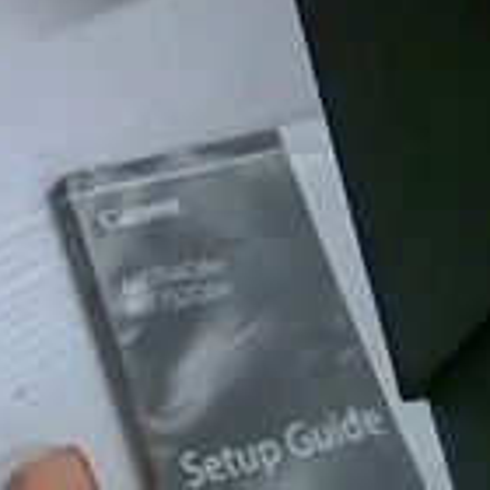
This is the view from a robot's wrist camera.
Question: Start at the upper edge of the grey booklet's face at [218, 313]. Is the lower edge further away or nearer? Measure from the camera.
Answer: nearer

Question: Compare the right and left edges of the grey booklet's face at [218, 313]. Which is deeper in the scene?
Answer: the right edge

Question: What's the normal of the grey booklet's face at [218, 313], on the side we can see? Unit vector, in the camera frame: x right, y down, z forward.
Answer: x=0.37, y=-0.37, z=-0.85

